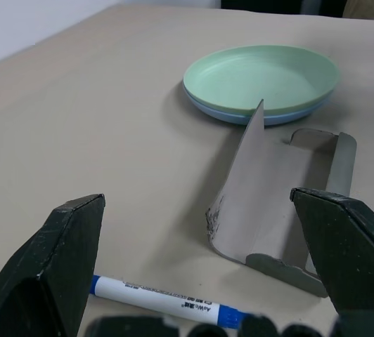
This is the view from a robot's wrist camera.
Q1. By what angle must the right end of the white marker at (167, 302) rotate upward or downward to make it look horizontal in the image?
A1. Turn it upward by 14°.

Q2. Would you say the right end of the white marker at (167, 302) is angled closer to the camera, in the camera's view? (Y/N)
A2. Y

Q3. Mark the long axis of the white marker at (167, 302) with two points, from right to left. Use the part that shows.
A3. (247, 321) and (90, 283)

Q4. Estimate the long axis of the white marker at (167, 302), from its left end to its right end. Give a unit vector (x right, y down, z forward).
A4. x=0.96, y=0.08, z=-0.26

